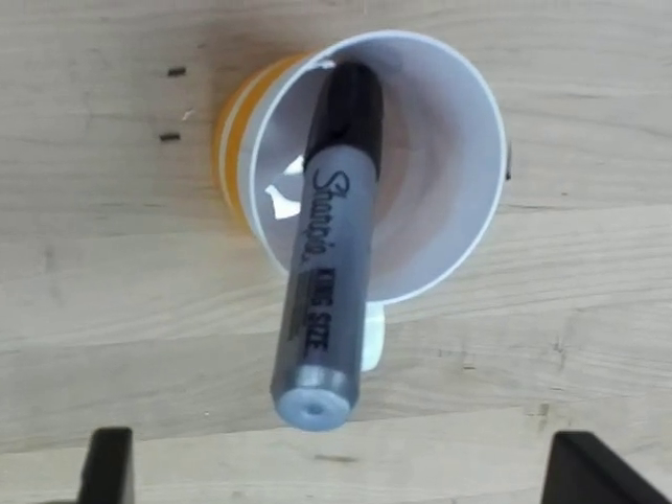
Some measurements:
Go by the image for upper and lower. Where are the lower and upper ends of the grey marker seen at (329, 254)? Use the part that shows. (304, 429) and (356, 63)
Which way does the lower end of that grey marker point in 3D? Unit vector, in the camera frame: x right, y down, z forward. [-0.08, 0.68, -0.73]
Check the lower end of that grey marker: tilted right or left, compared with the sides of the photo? Left.
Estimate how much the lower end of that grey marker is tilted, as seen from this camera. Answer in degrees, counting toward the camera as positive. 50
